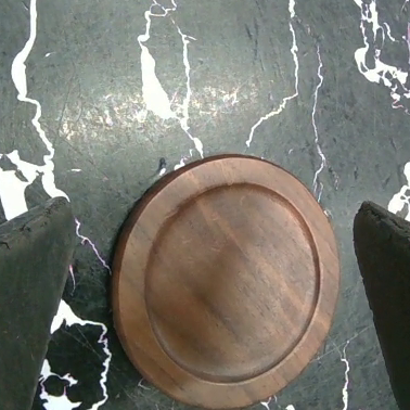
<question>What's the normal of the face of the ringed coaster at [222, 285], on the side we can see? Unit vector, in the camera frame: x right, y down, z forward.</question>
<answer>(0.39, 0.01, -0.92)</answer>
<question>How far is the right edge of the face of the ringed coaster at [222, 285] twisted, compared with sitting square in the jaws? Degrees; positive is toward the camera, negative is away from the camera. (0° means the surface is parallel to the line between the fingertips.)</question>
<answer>-25</answer>
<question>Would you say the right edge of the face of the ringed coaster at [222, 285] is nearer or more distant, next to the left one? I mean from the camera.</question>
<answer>more distant</answer>
